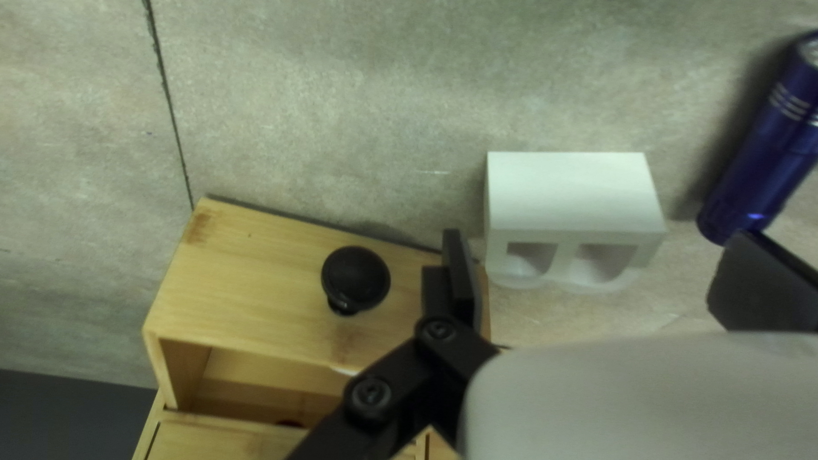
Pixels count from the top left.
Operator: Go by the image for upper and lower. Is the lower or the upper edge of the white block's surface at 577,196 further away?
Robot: the upper edge
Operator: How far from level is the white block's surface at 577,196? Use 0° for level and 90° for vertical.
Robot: 89 degrees
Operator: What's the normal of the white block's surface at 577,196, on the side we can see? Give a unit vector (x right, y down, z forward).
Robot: (-0.06, -0.58, -0.81)
